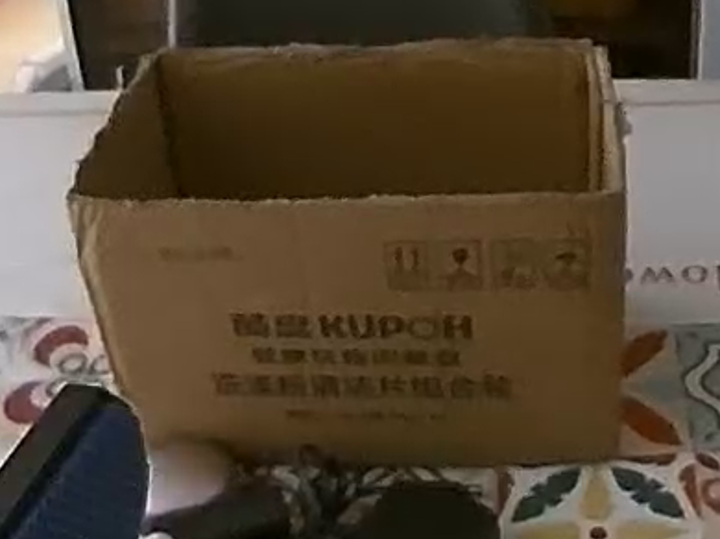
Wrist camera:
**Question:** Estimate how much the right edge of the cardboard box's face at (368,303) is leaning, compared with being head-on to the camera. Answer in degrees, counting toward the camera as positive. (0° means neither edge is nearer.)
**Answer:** 9

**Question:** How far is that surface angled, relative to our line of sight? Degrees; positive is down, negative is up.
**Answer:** 39

